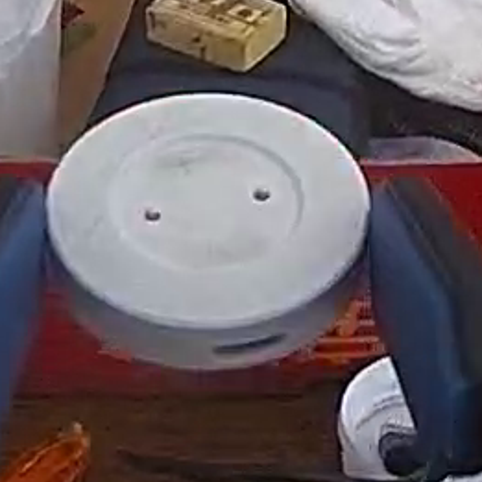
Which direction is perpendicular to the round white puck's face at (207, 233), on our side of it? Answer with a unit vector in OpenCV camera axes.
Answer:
(0.02, -0.56, -0.83)
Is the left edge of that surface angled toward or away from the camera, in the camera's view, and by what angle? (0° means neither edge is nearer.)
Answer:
0 degrees
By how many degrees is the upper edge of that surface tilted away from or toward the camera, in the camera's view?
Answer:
34 degrees away
